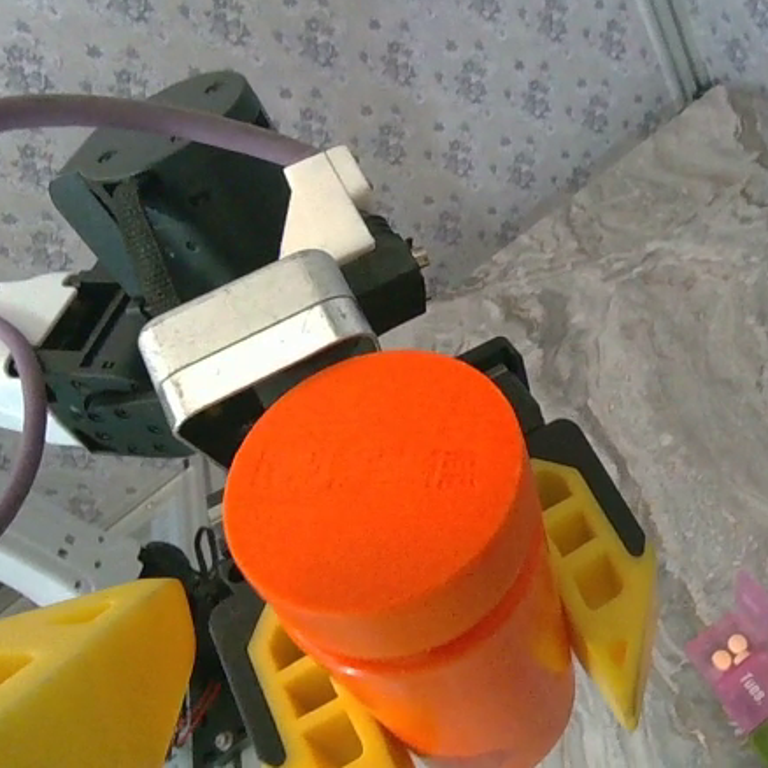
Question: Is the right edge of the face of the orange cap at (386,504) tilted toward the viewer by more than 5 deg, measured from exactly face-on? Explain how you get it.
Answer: Normal (right, down, forward): x=-0.25, y=-0.54, z=-0.80
Result: yes

